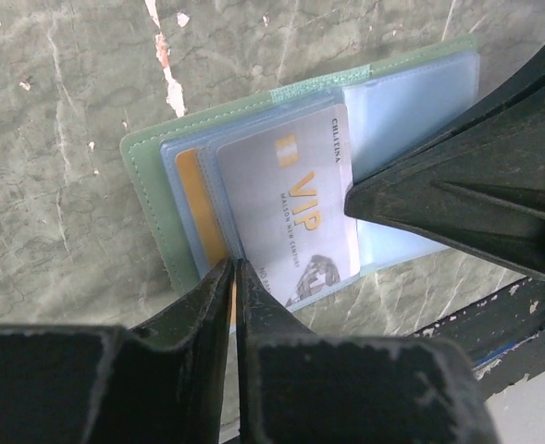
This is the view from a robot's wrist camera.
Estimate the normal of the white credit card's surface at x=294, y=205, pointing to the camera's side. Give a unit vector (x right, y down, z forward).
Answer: (0.39, 0.39, -0.83)
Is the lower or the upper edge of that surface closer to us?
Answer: upper
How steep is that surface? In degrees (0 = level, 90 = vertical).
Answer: 4 degrees
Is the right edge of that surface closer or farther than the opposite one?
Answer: farther
